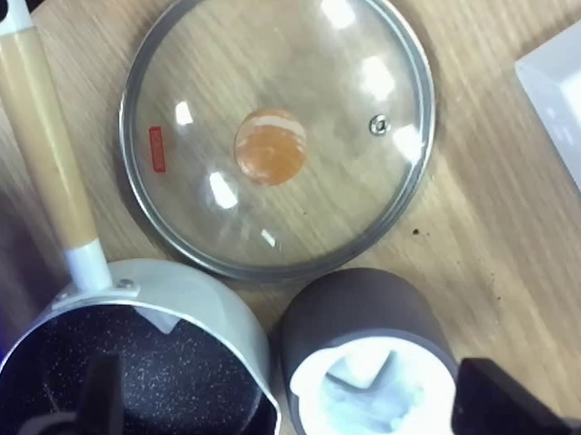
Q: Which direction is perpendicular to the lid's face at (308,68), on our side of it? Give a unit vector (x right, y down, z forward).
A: (0.03, 0.22, -0.97)
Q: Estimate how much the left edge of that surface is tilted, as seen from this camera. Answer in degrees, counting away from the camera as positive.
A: -3
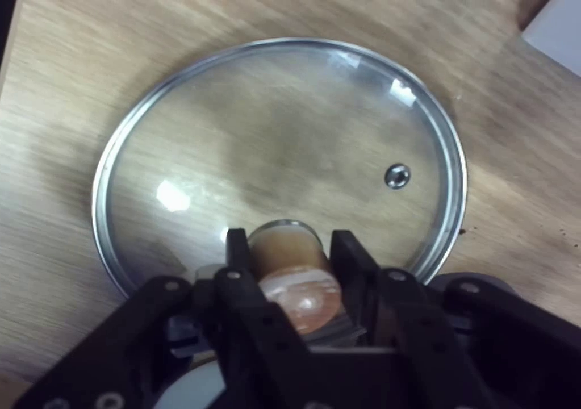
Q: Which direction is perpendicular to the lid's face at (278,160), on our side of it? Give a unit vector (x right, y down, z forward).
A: (0.19, 0.50, -0.84)
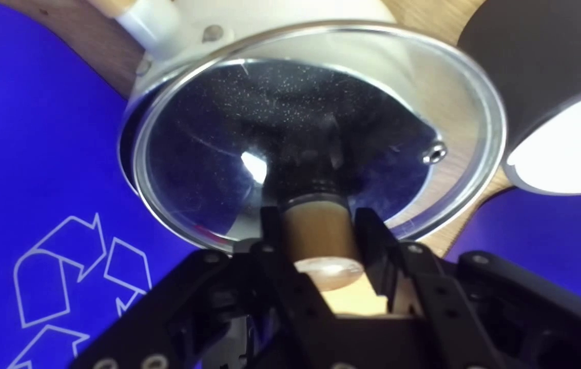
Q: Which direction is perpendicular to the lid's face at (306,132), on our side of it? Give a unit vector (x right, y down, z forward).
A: (0.08, 0.69, -0.72)
